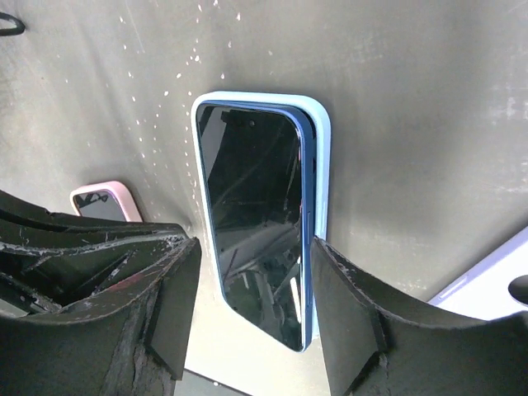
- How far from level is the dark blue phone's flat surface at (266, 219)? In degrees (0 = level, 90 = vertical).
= 9°
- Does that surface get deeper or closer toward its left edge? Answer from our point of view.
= Deeper
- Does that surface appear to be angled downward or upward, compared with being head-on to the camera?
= Downward
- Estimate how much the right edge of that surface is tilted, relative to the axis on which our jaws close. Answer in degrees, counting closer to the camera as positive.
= 40
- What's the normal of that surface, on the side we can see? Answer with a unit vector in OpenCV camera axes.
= x=-0.64, y=0.34, z=-0.69
